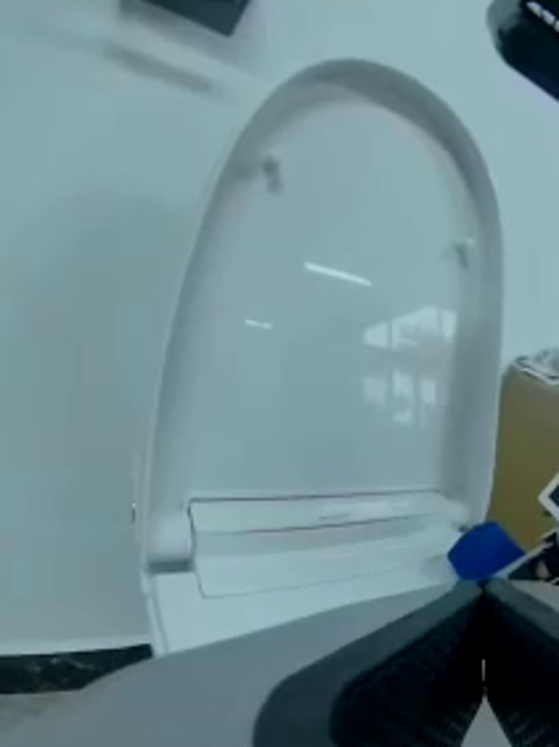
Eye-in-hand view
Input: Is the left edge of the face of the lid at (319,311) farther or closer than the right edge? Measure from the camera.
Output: closer
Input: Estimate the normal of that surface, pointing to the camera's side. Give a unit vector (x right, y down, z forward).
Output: x=0.30, y=0.08, z=-0.95
